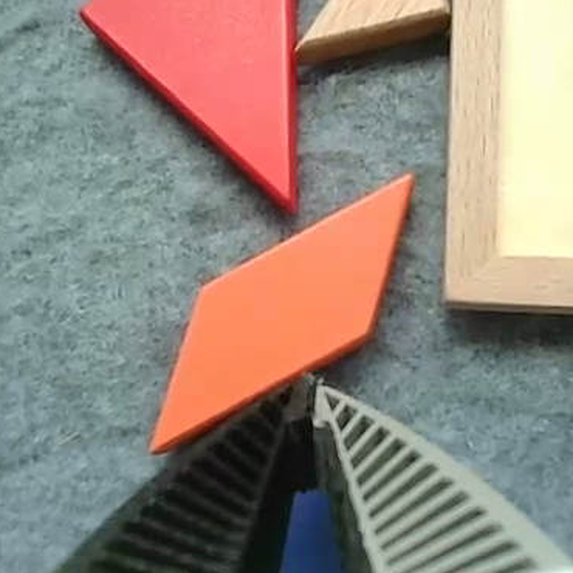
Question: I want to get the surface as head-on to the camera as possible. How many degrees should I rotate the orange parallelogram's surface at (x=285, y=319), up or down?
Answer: Turn it down by 11°.

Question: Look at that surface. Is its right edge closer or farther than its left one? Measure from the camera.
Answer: Closer.

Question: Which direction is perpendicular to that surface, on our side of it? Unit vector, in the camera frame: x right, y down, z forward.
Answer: (-0.20, -0.23, -0.95)

